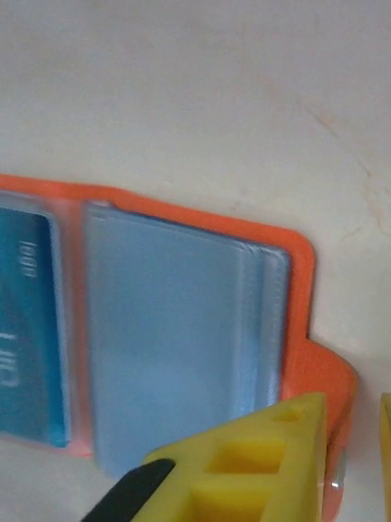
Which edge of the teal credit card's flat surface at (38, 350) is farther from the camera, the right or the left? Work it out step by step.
Normal (right, down, forward): x=-0.50, y=0.25, z=-0.83
Result: the left edge

